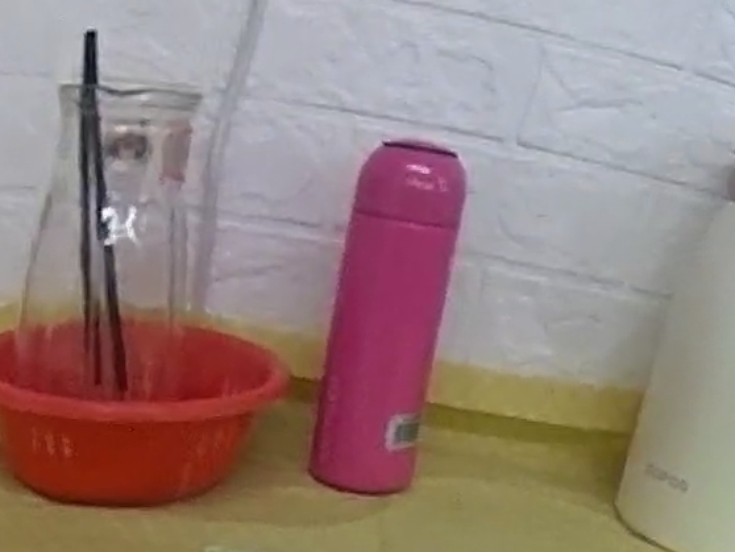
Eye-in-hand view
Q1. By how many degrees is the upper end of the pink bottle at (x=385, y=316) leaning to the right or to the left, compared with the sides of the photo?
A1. 10 degrees right

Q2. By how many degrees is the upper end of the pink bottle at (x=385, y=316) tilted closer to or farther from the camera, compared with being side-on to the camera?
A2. 9 degrees closer

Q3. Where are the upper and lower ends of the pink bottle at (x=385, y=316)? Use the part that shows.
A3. (x=420, y=141) and (x=357, y=494)

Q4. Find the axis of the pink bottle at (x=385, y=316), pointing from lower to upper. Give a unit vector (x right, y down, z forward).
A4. [0.16, -0.98, -0.12]

